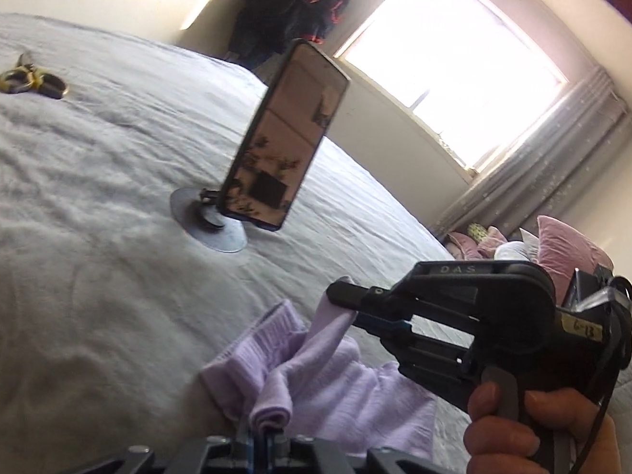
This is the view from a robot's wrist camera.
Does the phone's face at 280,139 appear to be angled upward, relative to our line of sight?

No.

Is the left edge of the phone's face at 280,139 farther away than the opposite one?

No.

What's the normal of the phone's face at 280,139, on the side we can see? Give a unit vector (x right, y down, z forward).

[0.70, 0.38, -0.61]

